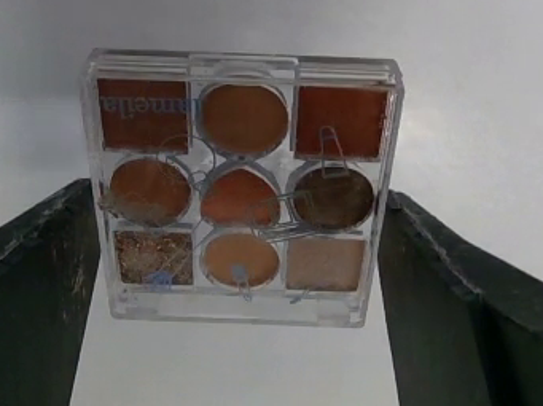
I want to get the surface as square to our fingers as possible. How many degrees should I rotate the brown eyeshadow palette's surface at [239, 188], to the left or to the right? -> turn it 1° to the right
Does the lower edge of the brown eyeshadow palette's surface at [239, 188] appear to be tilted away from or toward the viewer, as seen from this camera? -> away from the viewer
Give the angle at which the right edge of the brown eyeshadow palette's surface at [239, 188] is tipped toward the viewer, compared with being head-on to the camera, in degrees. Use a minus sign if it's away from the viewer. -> 4
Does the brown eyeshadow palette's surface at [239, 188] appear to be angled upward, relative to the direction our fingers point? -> yes
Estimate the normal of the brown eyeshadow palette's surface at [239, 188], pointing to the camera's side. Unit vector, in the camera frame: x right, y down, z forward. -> (-0.02, 0.64, -0.77)
